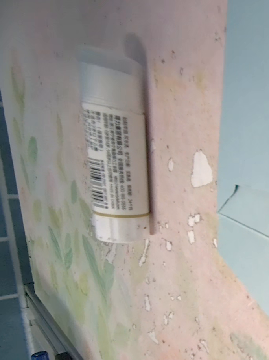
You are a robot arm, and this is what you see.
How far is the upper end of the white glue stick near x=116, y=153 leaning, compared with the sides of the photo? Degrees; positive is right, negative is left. -3
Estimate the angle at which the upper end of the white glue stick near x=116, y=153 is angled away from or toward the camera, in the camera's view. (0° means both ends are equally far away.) Toward by 5 degrees
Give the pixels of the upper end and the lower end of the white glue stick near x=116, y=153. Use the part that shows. x=110, y=51 and x=121, y=242
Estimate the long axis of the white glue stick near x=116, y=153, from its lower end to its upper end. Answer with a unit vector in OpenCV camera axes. [0.04, -0.99, -0.14]
